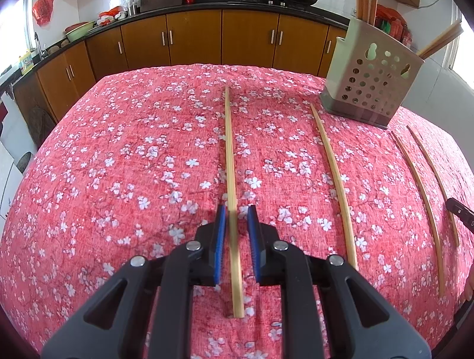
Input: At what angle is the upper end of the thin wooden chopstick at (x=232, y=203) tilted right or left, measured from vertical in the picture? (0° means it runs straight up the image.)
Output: left by 3 degrees
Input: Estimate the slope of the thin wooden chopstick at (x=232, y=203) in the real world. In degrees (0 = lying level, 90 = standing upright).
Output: 0 degrees
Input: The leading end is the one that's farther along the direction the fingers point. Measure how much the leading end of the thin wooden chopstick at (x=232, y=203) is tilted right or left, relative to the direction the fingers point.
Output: left by 4 degrees
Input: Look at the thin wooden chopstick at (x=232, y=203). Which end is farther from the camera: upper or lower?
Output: upper
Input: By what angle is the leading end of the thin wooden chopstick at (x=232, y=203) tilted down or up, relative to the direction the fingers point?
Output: up by 37 degrees
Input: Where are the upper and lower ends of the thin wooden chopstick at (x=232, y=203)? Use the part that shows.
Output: (x=226, y=86) and (x=239, y=318)
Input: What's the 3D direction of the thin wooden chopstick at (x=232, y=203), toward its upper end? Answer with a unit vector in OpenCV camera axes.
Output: (-0.06, -0.82, 0.56)
